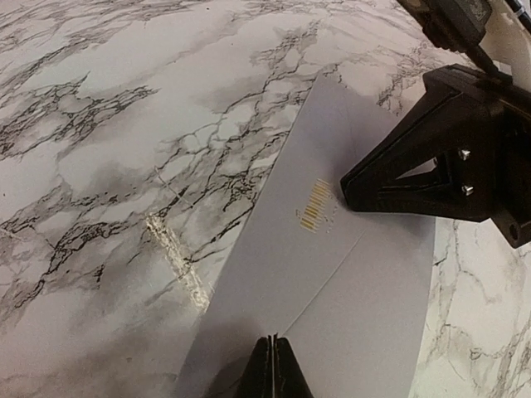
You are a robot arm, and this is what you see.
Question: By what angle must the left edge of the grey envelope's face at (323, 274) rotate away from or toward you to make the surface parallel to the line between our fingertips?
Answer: turn it away from me by 14°

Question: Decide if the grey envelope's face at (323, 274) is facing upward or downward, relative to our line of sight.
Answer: up

